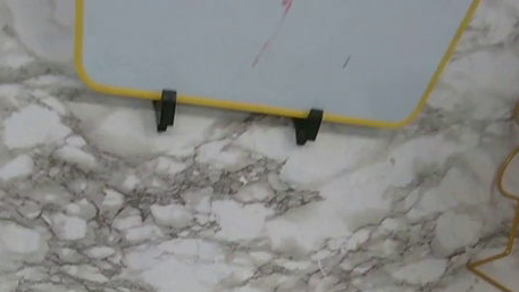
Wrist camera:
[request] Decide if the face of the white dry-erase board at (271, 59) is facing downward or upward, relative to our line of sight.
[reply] Down.
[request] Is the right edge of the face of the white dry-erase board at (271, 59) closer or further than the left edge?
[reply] Further.
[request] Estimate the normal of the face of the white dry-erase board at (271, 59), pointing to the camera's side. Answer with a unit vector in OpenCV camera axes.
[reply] [0.29, 0.46, -0.84]
